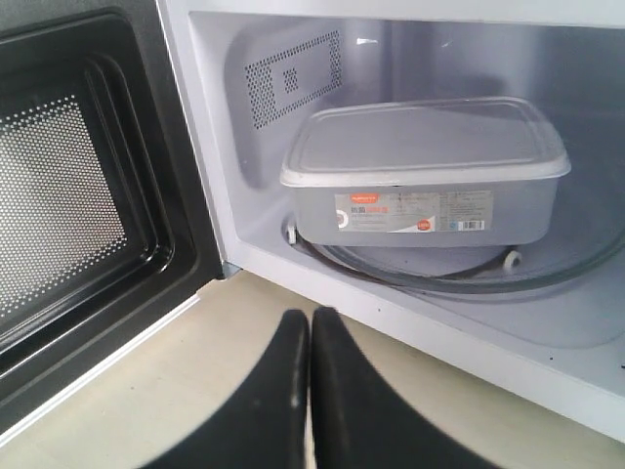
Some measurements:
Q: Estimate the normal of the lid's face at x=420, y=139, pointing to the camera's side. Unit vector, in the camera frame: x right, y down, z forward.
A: [-0.13, -0.82, -0.56]
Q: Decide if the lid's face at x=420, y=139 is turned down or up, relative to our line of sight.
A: Up
